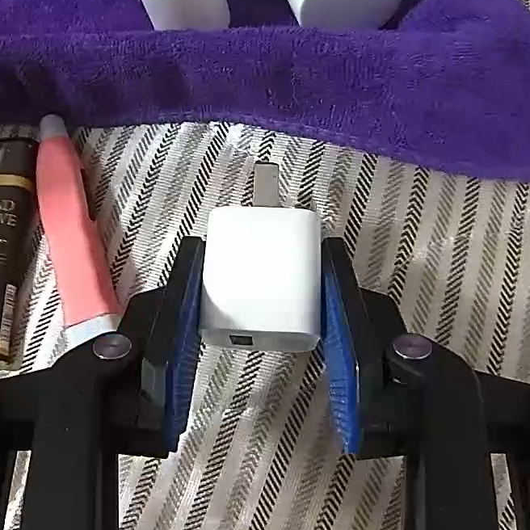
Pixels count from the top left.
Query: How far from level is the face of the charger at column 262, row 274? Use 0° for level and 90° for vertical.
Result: 9°
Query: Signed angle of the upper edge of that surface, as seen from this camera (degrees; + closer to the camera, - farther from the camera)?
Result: -16
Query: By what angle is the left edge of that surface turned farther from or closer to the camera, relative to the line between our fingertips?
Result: Closer by 1°
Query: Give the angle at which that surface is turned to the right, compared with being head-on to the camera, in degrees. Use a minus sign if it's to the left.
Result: 1
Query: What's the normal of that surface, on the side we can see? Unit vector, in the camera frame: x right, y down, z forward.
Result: (0.02, -0.29, -0.96)
